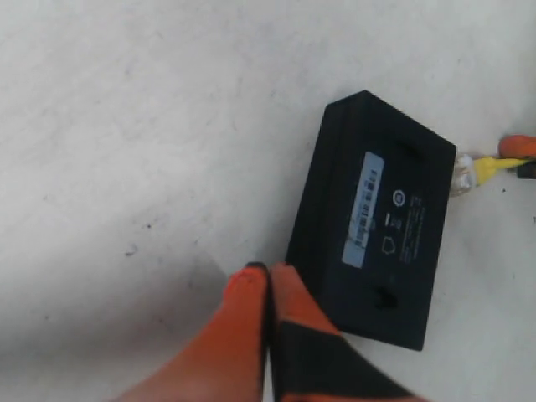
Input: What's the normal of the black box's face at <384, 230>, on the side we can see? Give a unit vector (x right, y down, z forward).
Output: (0.49, -0.03, -0.87)
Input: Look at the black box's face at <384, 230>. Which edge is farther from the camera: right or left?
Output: right
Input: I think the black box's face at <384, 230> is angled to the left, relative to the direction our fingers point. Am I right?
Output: nope
